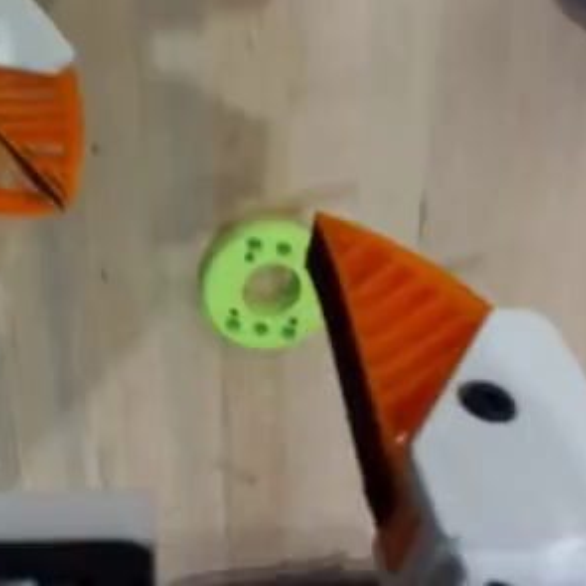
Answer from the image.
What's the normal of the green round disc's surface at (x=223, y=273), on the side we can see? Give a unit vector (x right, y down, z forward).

(0.26, 0.41, -0.87)

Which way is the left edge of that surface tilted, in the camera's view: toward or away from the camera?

toward

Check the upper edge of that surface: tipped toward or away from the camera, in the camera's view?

toward

